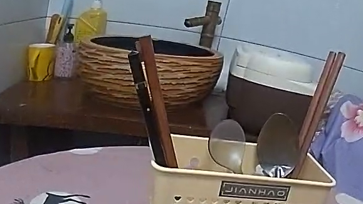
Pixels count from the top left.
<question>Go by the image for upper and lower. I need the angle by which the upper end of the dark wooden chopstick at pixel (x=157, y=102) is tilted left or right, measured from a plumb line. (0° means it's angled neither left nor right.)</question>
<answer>20° left</answer>
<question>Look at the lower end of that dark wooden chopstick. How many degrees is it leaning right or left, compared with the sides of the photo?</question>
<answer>12° right</answer>
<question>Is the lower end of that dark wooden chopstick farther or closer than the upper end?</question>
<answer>farther</answer>
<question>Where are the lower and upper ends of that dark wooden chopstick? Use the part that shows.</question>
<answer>(x=173, y=168) and (x=144, y=36)</answer>
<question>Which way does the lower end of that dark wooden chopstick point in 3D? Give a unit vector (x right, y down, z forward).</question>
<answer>[0.19, 0.94, 0.28]</answer>
